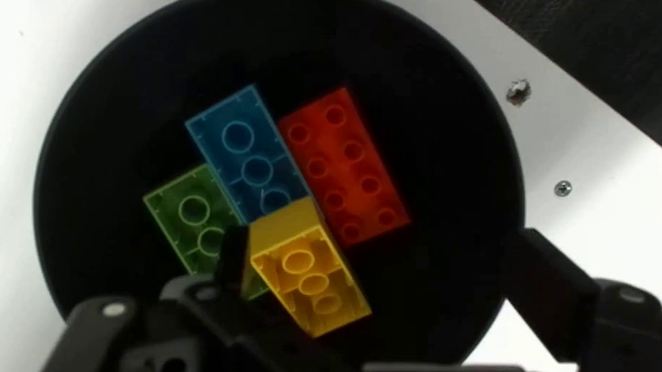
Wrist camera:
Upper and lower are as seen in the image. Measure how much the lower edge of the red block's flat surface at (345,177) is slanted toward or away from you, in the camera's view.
15° away
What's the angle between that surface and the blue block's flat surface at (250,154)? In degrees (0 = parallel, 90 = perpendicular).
7°
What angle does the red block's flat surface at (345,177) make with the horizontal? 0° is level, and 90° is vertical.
4°
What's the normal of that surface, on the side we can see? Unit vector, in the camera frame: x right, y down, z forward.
[0.01, 0.27, -0.96]
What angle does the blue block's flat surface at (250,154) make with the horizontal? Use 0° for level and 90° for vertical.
9°
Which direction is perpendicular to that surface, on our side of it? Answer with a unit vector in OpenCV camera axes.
[-0.03, 0.16, -0.99]
